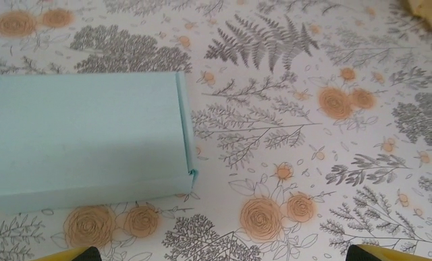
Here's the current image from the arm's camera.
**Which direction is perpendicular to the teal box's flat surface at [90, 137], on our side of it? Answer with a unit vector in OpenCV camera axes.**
(0.17, -0.48, -0.86)

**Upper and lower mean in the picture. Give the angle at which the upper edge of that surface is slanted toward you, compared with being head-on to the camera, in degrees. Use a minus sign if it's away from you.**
-28

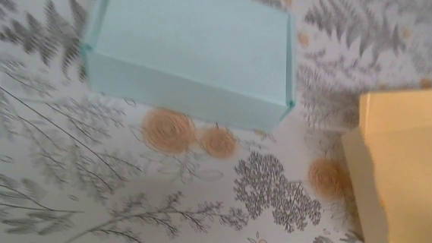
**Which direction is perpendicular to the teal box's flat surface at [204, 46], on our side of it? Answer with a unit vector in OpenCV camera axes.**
(0.26, -0.47, -0.84)

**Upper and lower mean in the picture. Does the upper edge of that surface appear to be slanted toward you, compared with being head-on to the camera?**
No.

